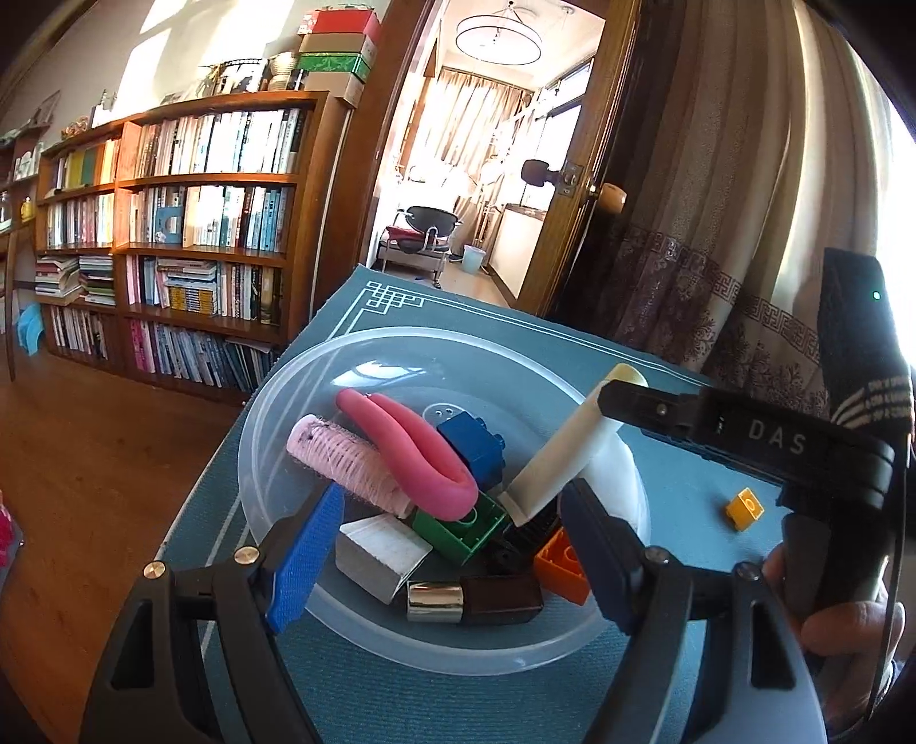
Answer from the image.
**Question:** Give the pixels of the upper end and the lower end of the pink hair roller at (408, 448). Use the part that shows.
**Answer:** (349, 382) and (469, 512)

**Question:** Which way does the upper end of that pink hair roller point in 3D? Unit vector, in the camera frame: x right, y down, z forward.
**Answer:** x=-0.60, y=-0.40, z=0.69

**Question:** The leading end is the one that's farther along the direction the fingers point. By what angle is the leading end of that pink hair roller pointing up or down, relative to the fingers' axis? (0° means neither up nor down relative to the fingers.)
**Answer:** up by 17°

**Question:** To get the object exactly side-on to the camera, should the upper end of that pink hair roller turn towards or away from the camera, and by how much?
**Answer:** turn it towards the camera by 45°

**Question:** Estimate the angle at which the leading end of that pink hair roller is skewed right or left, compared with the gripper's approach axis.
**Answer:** left by 37°

